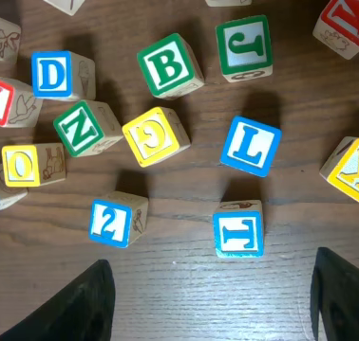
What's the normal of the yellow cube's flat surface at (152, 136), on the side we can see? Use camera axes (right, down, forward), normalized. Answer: (-0.27, 0.13, -0.95)
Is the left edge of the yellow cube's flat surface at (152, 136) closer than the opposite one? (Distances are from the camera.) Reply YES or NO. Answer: NO
